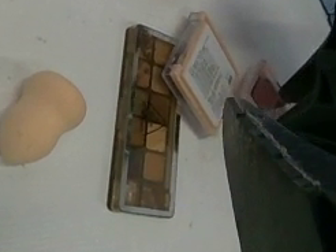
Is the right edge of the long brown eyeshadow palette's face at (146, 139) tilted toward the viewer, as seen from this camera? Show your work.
Normal (right, down, forward): x=0.71, y=-0.06, z=-0.70
Result: no

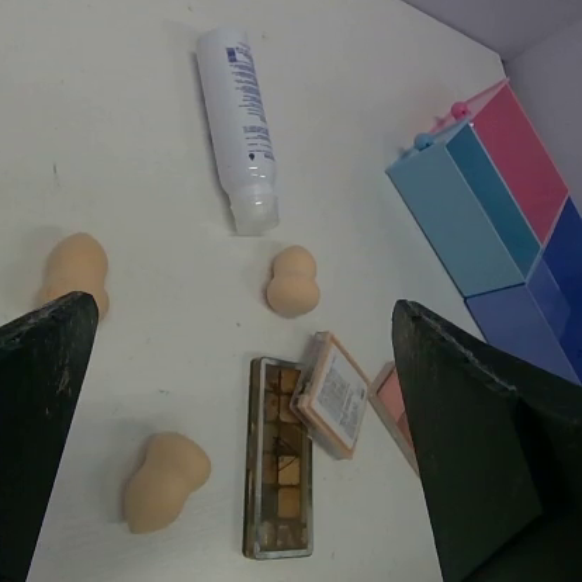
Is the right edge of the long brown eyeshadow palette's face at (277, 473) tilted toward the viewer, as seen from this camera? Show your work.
Normal (right, down, forward): x=0.65, y=-0.21, z=-0.73
Result: no

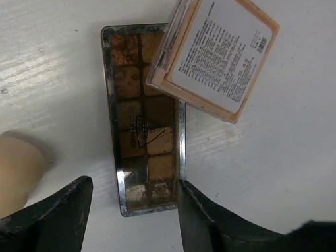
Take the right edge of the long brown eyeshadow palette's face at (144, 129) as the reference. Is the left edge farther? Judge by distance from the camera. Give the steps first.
Normal (right, down, forward): x=0.28, y=0.23, z=-0.93
Result: no

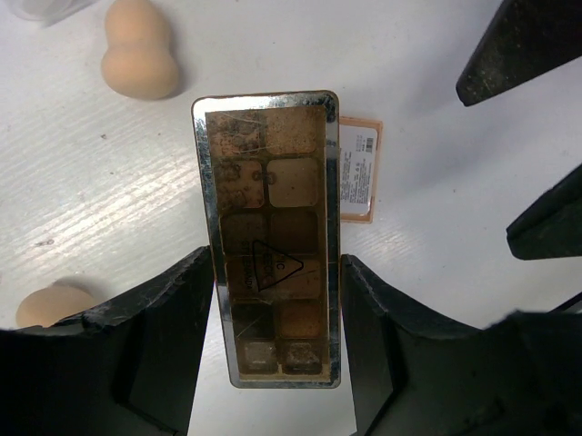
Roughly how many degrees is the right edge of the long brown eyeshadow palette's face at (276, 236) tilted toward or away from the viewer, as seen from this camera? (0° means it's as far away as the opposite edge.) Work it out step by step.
Normal (right, down, forward): x=-0.03, y=0.29, z=-0.96
Result: 4° toward the viewer

